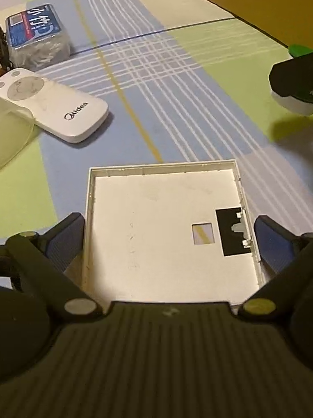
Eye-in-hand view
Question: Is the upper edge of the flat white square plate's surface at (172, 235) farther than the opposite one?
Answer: Yes.

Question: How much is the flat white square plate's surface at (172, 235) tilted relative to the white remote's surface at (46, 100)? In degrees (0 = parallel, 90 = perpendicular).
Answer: 2°.

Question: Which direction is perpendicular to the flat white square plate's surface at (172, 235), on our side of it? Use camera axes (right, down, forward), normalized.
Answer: (-0.03, -0.44, -0.90)

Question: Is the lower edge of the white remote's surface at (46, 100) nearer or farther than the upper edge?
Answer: Nearer.

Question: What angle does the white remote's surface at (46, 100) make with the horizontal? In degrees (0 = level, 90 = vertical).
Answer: 1°.

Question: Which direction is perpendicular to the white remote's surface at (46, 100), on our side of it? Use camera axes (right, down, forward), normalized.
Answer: (-0.03, -0.48, -0.88)

